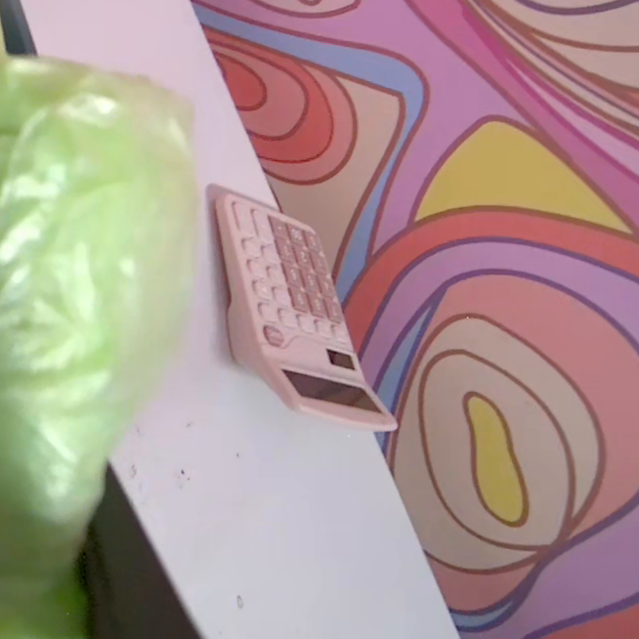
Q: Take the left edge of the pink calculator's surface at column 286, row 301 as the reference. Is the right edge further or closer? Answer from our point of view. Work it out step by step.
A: Normal (right, down, forward): (0.84, -0.30, -0.45)
Result: Further
